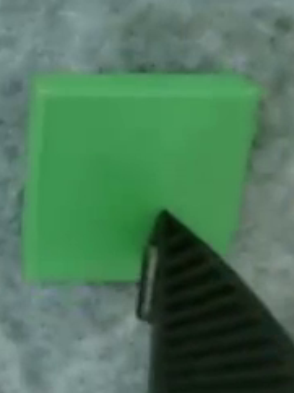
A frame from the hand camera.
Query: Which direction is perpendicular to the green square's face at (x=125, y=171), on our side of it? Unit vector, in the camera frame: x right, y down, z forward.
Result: [0.28, 0.40, -0.87]
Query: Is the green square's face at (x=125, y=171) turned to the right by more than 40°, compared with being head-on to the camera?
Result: No
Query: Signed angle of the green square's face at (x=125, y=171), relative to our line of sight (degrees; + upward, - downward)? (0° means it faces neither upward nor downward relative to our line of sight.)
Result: -23
